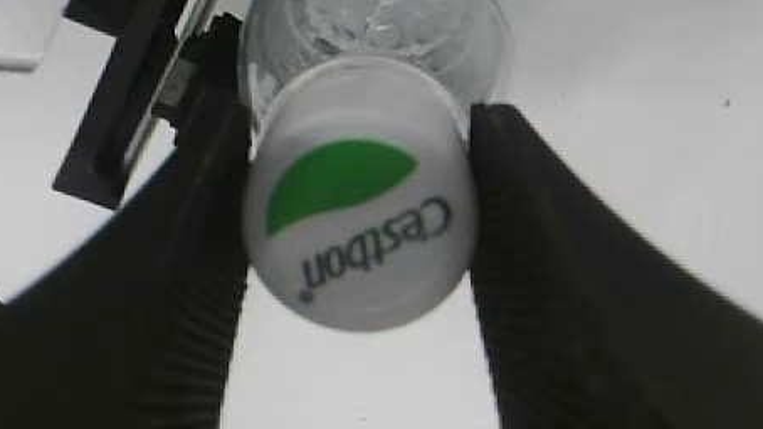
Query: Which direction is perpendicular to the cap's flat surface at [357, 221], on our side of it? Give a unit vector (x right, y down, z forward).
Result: x=0.06, y=0.39, z=-0.92
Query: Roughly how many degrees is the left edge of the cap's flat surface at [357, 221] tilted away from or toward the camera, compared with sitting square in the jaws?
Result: 1° toward
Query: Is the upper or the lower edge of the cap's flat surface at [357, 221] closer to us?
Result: Upper
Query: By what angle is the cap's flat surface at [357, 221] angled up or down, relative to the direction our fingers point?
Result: 16° up
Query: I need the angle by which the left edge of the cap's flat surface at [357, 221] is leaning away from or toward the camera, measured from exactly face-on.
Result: 2° toward
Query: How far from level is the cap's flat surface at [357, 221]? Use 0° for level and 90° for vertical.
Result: 9°
